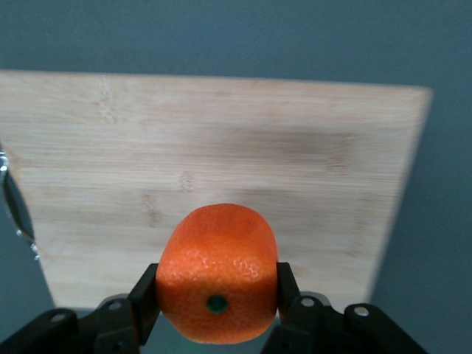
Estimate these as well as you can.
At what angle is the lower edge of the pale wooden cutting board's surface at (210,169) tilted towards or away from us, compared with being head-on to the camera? Away by 23°.
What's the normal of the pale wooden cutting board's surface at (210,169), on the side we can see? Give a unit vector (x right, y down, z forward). x=-0.03, y=0.41, z=-0.91
